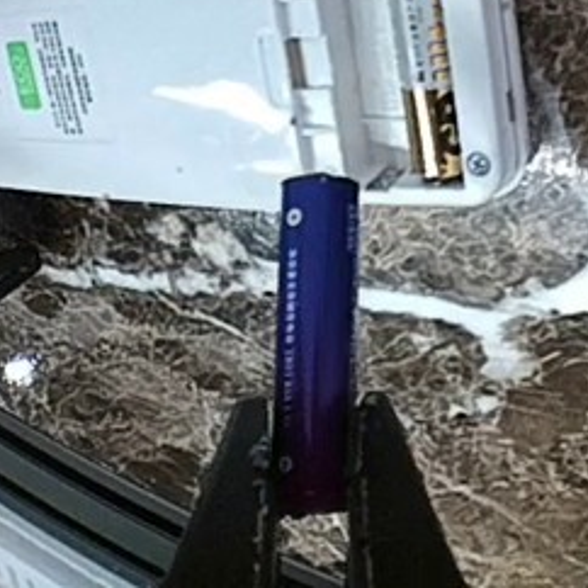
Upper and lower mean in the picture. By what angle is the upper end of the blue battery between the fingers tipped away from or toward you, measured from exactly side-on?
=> 11 degrees toward
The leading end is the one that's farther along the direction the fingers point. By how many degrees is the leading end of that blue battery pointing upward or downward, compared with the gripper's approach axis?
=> 51 degrees up
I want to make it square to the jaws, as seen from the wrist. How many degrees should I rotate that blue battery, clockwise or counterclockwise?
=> turn it 3 degrees CCW
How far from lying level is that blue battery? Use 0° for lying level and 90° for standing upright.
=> 25 degrees
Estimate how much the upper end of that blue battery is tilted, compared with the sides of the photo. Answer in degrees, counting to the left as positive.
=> -2
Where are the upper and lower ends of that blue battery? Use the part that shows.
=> 321,175 and 307,517
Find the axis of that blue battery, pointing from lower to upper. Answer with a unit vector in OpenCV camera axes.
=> x=0.04, y=-0.99, z=-0.11
